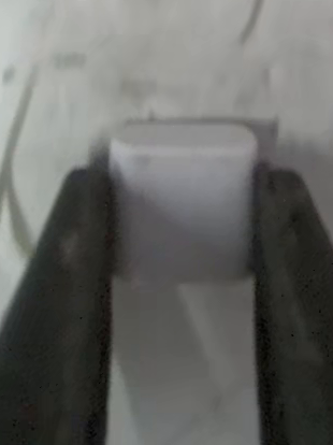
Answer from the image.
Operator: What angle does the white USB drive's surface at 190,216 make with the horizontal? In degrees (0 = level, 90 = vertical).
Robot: 4 deg
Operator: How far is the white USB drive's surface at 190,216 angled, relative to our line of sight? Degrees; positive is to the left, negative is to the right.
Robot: -2
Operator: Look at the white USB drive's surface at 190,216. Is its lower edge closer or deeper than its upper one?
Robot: deeper
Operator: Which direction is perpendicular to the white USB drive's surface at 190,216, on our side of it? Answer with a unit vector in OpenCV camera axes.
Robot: [0.00, 0.50, -0.87]
